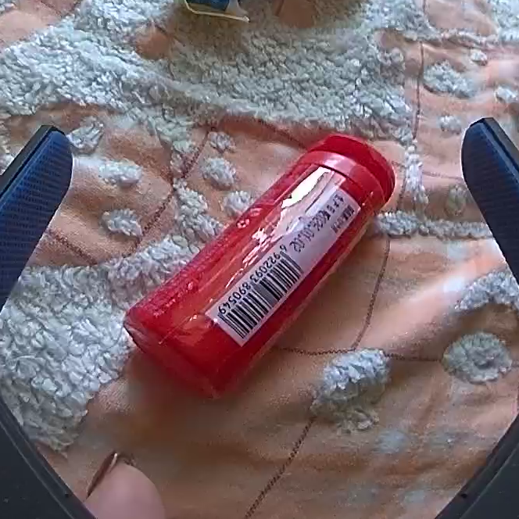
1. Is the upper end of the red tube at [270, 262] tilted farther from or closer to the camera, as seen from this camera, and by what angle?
30° farther from the camera
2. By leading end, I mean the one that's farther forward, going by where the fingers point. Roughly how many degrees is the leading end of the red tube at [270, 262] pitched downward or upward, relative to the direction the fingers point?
11° upward
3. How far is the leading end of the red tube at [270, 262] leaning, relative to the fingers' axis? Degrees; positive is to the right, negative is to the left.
36
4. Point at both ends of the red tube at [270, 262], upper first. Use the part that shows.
[367, 142] and [164, 373]
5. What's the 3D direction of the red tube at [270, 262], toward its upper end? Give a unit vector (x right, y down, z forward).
x=0.58, y=-0.68, z=0.45
